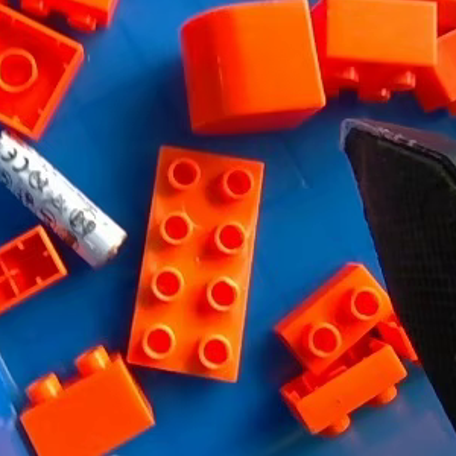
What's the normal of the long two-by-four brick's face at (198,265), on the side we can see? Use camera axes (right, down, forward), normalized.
x=0.12, y=-0.04, z=-0.99

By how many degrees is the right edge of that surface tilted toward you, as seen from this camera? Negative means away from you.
-4

